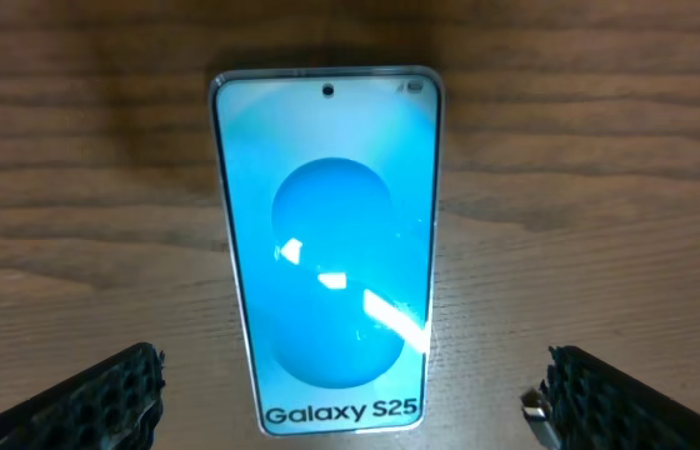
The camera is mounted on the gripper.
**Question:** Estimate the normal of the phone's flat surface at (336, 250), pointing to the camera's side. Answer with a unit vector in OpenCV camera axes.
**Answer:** (0.07, 0.38, -0.92)

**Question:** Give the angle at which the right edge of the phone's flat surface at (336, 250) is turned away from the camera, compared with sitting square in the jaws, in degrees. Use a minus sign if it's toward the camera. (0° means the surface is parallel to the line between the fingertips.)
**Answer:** 5

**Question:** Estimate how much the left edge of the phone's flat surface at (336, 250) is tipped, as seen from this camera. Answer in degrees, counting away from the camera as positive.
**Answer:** -3

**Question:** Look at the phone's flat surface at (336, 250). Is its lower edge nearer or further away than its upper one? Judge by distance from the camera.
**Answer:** further away

